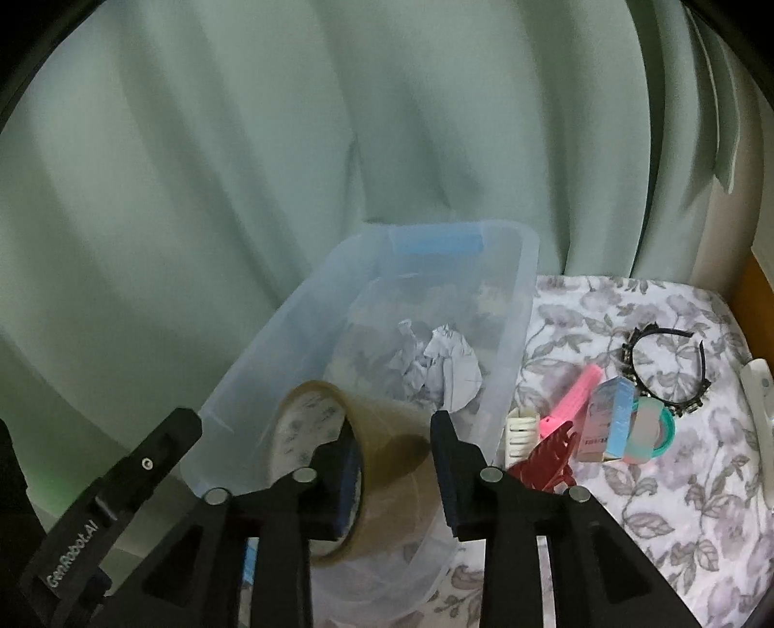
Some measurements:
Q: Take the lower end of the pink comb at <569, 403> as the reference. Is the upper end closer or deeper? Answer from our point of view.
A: Deeper
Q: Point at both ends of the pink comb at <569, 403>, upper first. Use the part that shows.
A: <600, 367> and <536, 438>
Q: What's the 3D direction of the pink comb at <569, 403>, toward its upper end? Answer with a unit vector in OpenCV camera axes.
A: (0.81, -0.56, 0.19)
